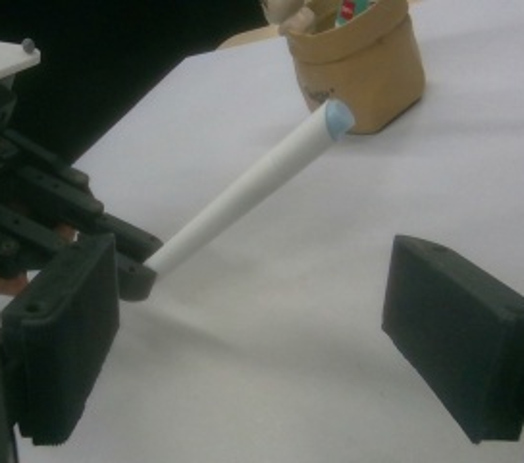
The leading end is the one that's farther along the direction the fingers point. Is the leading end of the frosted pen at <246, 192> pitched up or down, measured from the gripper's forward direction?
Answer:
down
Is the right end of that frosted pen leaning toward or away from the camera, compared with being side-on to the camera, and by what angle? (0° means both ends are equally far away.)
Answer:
toward by 37 degrees
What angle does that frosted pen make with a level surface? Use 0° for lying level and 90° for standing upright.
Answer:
24 degrees
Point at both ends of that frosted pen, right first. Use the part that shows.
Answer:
<346, 107> and <152, 273>
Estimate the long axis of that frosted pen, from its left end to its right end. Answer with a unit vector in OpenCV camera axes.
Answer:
(0.66, -0.49, -0.57)
